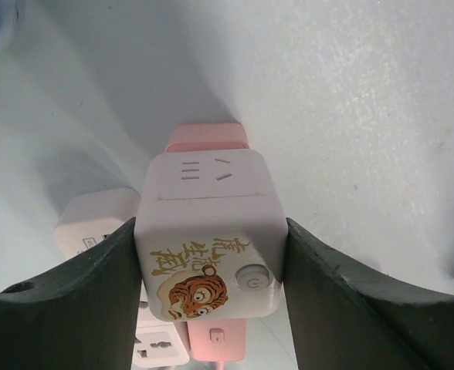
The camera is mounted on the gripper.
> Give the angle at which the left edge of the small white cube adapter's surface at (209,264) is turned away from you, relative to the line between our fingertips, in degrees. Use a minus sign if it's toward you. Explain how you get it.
Normal (right, down, forward): [0.05, 0.45, -0.89]
Line between the fingertips: [1.00, 0.00, 0.04]
Result: -1
